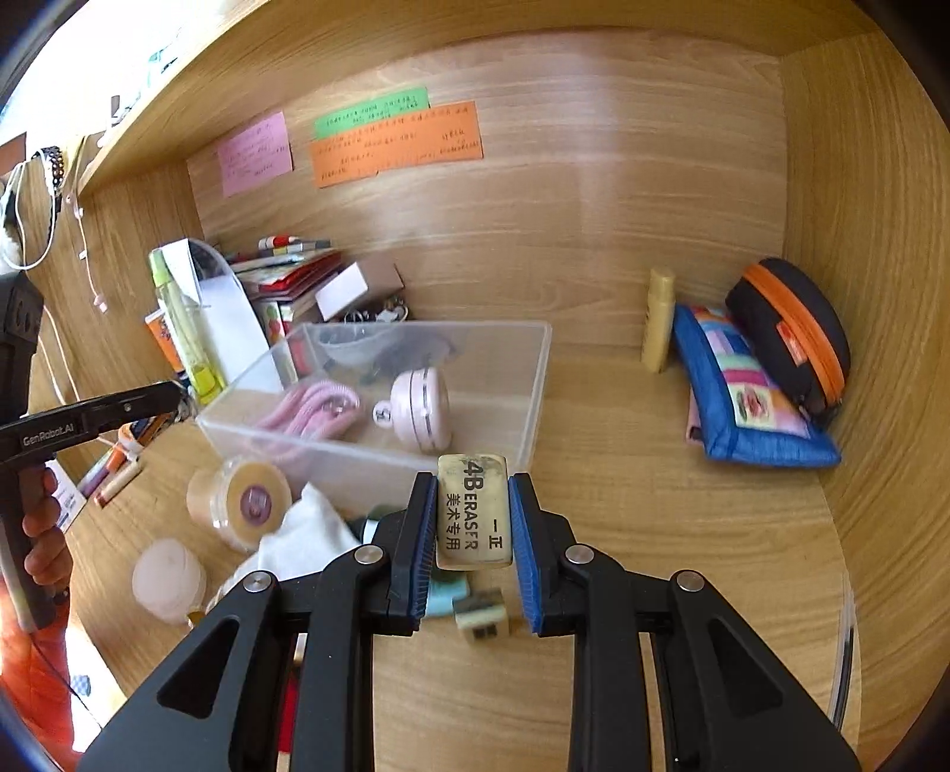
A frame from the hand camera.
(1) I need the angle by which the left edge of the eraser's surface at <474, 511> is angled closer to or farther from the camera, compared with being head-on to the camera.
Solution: 0°.
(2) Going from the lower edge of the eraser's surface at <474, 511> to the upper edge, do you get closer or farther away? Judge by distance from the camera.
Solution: Farther away.
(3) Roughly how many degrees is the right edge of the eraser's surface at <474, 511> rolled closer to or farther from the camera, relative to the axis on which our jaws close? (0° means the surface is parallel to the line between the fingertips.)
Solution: 1° closer to the camera.
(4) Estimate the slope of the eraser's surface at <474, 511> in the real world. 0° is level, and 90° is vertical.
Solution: 17°.
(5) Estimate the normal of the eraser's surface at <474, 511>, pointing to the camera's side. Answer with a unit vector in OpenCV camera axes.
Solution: x=0.00, y=-0.63, z=-0.77
